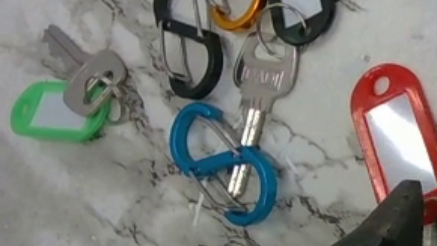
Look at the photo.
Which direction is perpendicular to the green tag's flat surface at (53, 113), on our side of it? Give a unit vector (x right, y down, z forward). [-0.67, -0.27, -0.69]
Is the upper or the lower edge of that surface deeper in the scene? The upper edge.
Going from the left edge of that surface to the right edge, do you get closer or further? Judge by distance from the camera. Closer.
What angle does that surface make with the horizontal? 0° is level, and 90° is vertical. 6 degrees.
